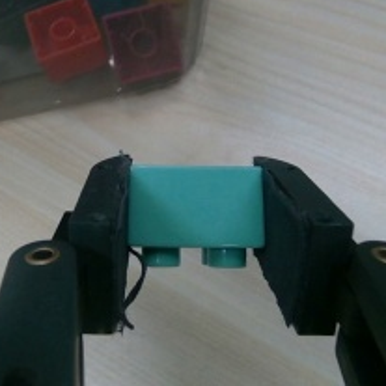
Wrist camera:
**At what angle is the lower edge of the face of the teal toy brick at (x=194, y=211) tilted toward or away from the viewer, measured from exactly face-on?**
toward by 5 degrees

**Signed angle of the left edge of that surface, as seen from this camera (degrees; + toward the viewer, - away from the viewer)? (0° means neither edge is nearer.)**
5

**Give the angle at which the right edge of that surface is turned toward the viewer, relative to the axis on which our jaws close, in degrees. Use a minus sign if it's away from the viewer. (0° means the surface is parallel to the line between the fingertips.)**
0

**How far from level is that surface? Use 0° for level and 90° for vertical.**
12 degrees

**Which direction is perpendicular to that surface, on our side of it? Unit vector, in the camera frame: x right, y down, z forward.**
(0.09, -0.13, -0.99)

